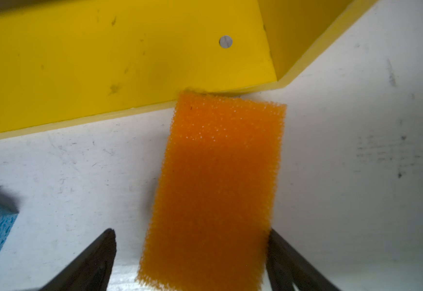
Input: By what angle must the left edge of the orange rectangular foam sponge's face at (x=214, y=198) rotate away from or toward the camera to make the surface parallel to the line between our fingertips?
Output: Turn it 2 degrees toward the camera
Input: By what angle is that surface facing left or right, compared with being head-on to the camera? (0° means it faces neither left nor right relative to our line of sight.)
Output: 6 degrees right
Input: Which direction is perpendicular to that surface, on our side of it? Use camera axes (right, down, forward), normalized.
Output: [0.10, -0.14, -0.99]
